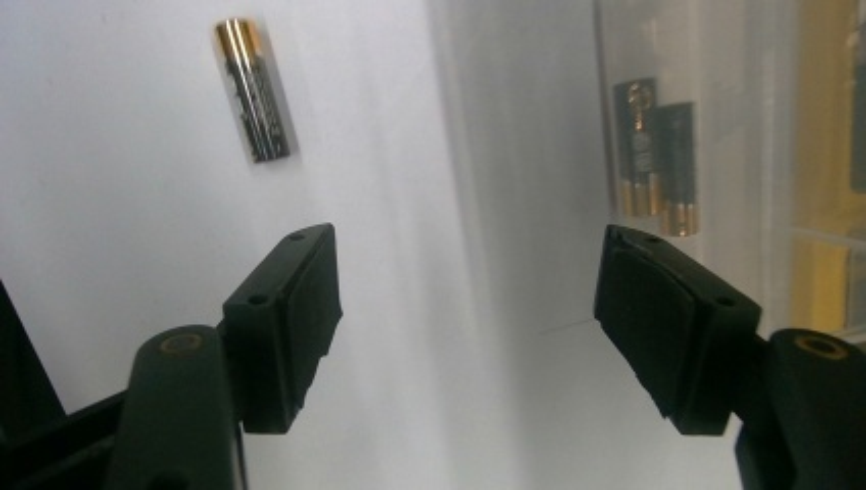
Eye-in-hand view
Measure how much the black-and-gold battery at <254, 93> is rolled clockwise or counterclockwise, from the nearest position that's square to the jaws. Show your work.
Ends: upper <233, 20>; lower <273, 159>
Axis, lower to upper (right, down, forward): x=-0.21, y=-0.95, z=-0.24
Fingers: x=-0.01, y=-0.31, z=0.95
Result: counterclockwise by 12°
